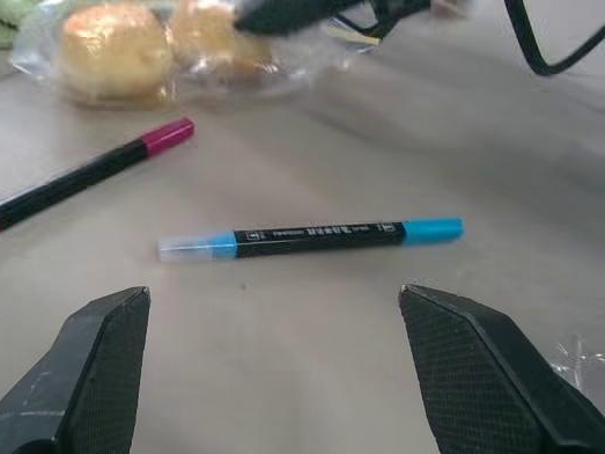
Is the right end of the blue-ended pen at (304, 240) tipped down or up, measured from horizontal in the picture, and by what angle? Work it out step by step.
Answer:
Ends: right (463, 228); left (158, 251)
Result: Up by 4°.
